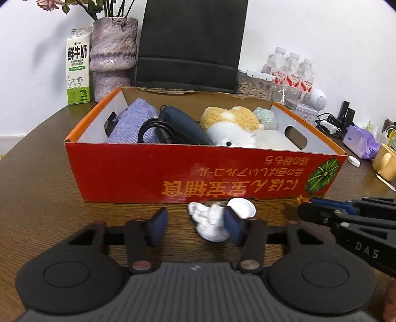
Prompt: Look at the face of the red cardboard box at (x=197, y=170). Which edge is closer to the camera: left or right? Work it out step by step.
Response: Normal (right, down, forward): [0.15, 0.59, -0.79]
Result: Left

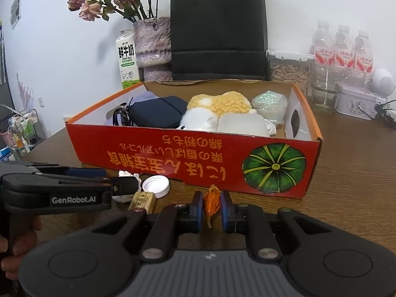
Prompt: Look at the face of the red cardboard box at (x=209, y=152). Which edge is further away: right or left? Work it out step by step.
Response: Normal (right, down, forward): [-0.32, 0.55, -0.77]
Result: Left

